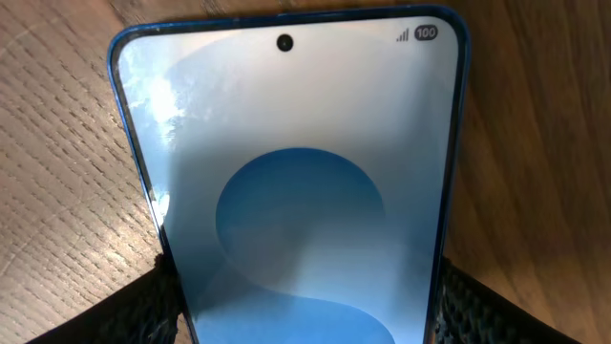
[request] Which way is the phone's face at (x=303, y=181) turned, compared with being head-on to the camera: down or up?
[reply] down
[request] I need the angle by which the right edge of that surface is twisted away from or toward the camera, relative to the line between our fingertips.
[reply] away from the camera by 1 degree
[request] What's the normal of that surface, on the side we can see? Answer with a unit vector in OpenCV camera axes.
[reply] x=0.02, y=0.39, z=-0.92
